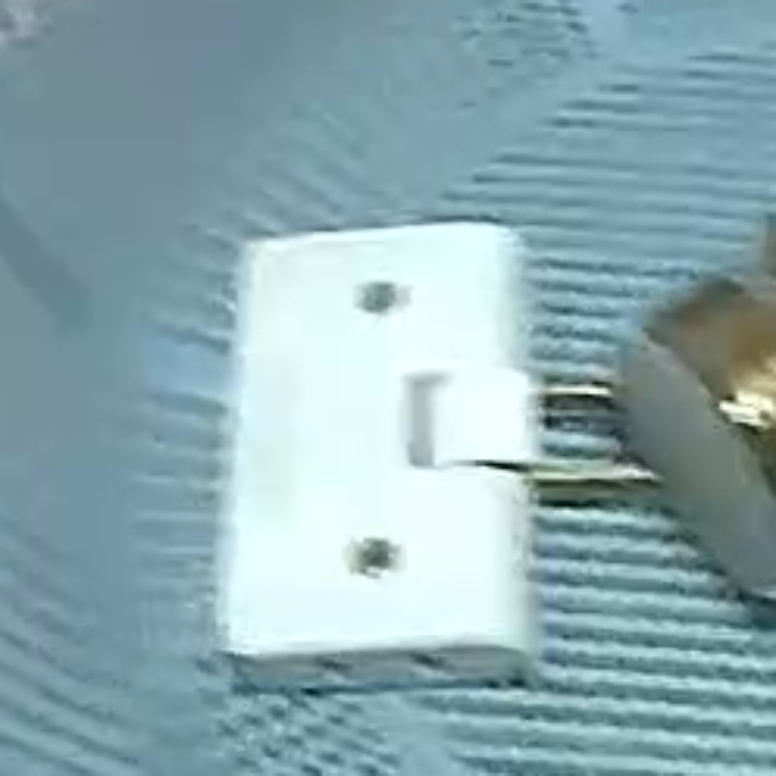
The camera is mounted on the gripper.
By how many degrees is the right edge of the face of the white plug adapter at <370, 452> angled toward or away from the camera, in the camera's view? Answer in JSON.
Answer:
{"direction": "toward", "degrees": 8}
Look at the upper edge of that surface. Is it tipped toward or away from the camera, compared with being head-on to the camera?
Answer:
Away
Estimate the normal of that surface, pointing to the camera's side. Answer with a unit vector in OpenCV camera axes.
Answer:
x=-0.11, y=-0.47, z=-0.88
